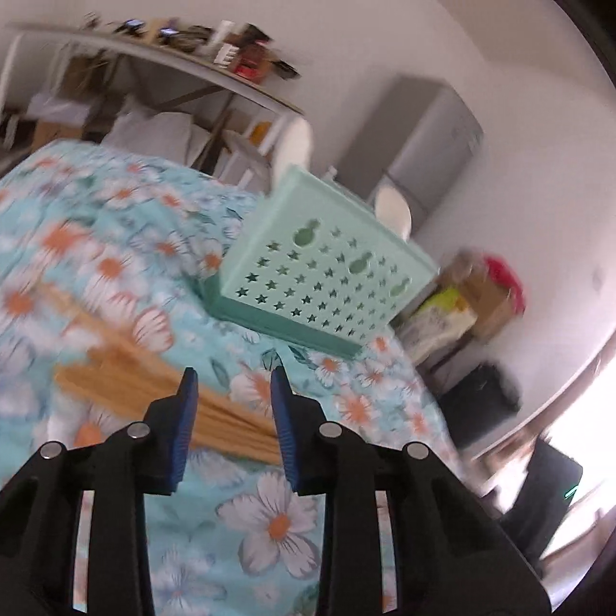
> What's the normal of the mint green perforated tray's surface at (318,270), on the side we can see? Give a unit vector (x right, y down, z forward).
x=0.23, y=0.68, z=-0.69
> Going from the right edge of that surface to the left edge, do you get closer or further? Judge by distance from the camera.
Closer.
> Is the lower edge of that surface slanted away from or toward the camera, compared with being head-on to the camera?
Away.
